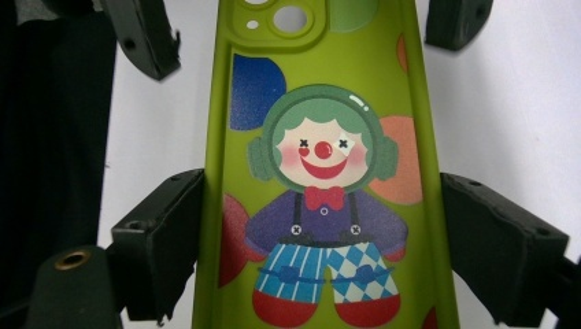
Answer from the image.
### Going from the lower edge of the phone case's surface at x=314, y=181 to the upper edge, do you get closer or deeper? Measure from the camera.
Deeper.

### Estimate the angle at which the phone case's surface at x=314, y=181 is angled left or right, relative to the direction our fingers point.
1° left.

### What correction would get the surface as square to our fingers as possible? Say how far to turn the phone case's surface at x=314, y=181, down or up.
Turn it 32° down.

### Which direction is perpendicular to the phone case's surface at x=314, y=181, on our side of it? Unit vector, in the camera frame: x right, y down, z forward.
x=-0.01, y=-0.26, z=-0.96

